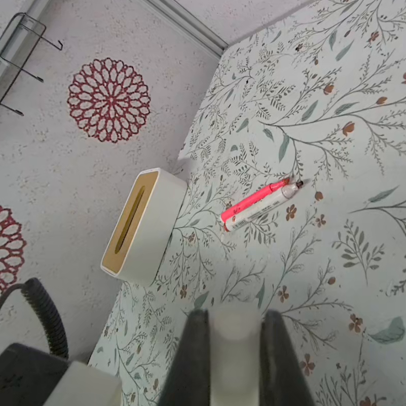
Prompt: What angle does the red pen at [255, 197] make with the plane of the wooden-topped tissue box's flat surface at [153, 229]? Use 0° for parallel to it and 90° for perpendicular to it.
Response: 66 degrees

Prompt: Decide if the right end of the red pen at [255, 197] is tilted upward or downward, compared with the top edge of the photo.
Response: Upward

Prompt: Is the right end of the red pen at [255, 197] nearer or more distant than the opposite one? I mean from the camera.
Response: Nearer

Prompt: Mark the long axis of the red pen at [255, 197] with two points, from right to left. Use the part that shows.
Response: [290, 177] and [220, 218]

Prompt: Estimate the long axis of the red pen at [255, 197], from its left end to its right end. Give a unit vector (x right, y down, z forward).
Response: (0.59, -0.36, -0.72)

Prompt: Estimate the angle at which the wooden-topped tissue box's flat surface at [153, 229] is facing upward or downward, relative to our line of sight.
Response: 5 degrees downward

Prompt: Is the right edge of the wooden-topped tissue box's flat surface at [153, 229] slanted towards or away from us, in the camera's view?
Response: Away from us

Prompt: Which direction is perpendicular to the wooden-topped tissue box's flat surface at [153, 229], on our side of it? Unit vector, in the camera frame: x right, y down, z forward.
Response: (0.48, 0.02, -0.88)

